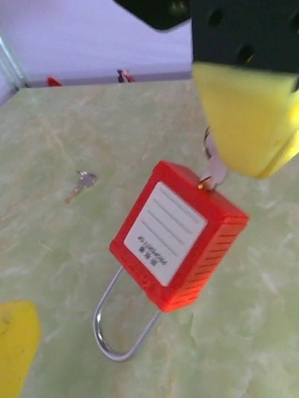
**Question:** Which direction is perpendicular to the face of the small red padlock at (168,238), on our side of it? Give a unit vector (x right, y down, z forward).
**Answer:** x=-0.64, y=-0.11, z=-0.76

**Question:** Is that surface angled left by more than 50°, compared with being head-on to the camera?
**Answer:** No

